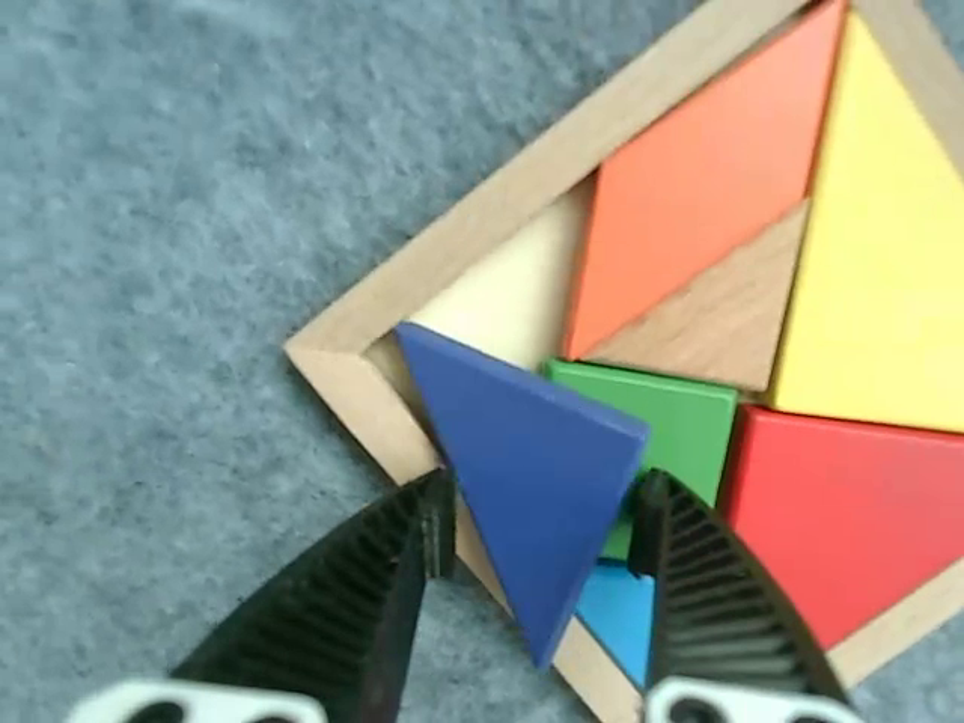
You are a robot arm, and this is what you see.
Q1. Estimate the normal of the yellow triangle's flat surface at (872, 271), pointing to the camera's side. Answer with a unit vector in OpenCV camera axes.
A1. (0.02, 0.15, -0.99)

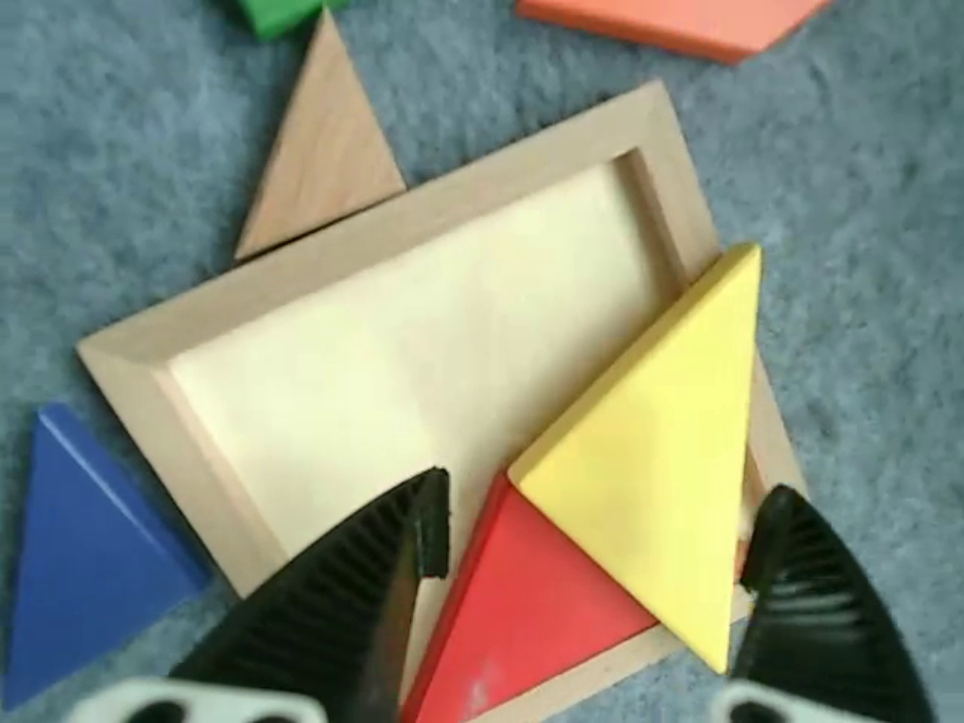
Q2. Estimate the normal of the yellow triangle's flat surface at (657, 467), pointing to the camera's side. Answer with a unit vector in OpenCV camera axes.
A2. (0.15, 0.21, -0.97)

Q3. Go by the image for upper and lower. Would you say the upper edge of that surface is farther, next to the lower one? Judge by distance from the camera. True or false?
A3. false

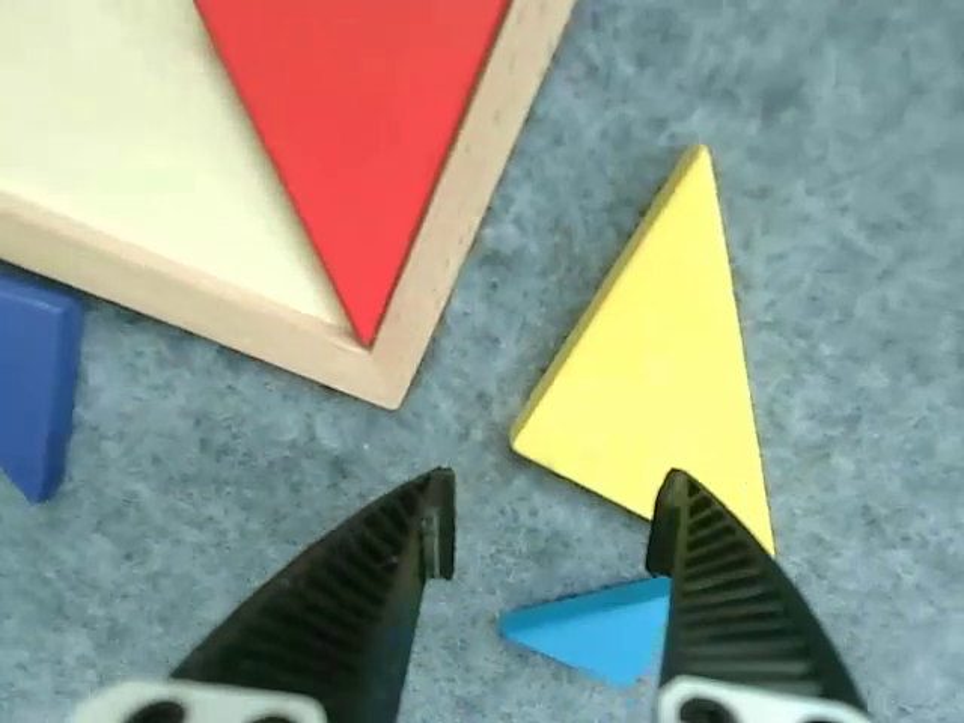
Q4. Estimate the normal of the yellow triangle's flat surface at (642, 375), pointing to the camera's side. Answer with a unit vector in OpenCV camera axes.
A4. (0.00, 0.34, -0.94)

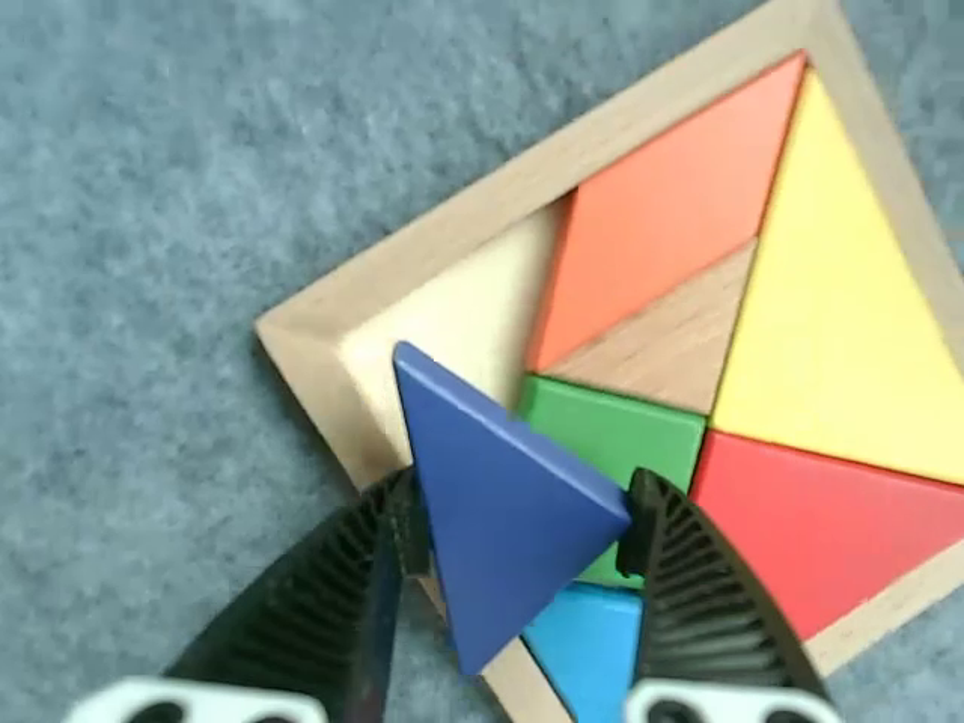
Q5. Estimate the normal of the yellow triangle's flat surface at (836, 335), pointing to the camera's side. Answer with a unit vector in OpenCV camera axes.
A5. (0.10, 0.08, -0.99)

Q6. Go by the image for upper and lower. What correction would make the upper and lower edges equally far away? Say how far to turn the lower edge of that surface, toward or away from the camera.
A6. turn it 3° toward the camera

